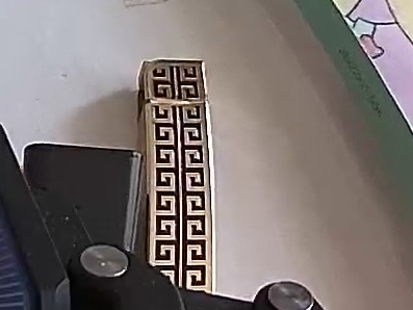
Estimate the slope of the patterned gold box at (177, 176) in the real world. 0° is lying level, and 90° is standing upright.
0°
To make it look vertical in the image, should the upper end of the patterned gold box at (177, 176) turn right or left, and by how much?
turn it 3° right
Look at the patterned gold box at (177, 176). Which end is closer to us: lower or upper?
the lower end
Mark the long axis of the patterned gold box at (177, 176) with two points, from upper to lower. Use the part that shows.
(168, 58) and (180, 295)
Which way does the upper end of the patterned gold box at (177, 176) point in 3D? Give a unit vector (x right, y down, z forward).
[-0.11, -0.90, 0.41]
